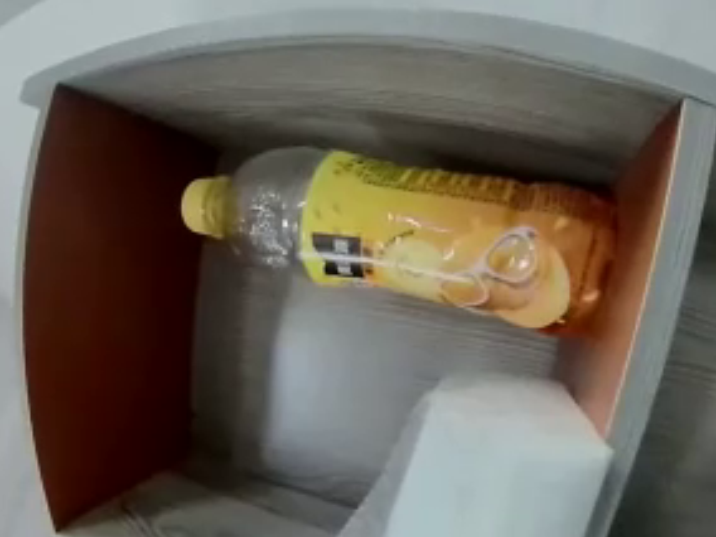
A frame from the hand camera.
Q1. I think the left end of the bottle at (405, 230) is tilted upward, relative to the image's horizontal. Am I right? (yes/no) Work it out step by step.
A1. Ends: left (182, 196); right (605, 280)
Result: yes

